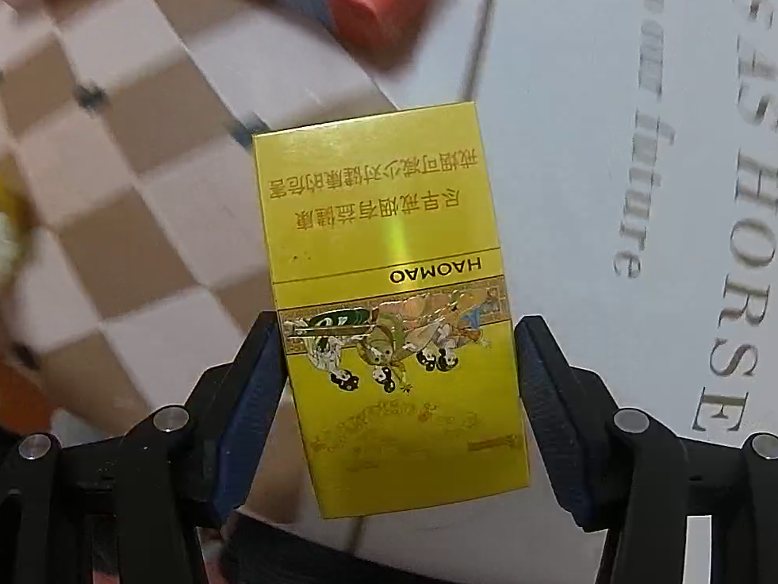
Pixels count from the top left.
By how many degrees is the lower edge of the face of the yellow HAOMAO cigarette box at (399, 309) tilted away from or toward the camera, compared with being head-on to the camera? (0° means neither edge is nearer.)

Away by 3 degrees

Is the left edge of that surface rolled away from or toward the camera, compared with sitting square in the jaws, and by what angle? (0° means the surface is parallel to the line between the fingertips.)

Toward by 3 degrees

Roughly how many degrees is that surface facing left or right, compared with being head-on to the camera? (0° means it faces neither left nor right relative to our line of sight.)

Right by 3 degrees

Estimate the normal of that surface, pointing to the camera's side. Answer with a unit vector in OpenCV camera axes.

(0.04, 0.02, -1.00)

